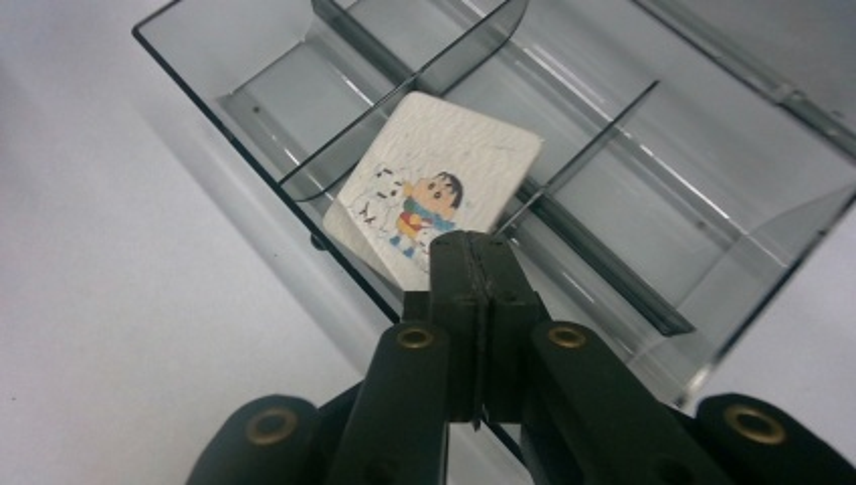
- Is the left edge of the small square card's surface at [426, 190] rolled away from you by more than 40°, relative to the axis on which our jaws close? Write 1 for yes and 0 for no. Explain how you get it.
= Normal (right, down, forward): [-0.47, -0.32, -0.82]
Line between the fingertips: [1.00, 0.01, 0.01]
Result: 0
